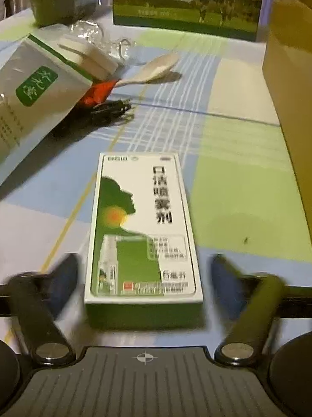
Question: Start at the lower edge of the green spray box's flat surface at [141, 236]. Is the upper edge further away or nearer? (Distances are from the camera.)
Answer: Further away.

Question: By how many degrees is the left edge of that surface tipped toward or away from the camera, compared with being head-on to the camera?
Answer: 0 degrees.

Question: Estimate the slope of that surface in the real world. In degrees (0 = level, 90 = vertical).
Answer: 2 degrees.

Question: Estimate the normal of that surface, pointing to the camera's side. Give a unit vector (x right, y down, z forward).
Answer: x=0.03, y=-0.68, z=-0.73

